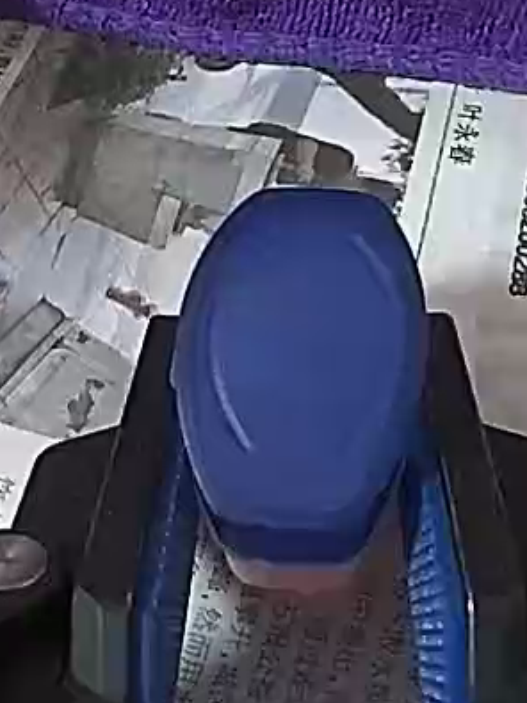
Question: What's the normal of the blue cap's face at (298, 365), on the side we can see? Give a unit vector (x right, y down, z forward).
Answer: x=-0.13, y=-0.41, z=-0.90

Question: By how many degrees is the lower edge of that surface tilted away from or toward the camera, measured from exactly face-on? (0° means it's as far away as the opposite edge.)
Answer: 23 deg toward

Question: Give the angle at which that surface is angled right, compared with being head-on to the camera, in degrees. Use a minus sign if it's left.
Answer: -7

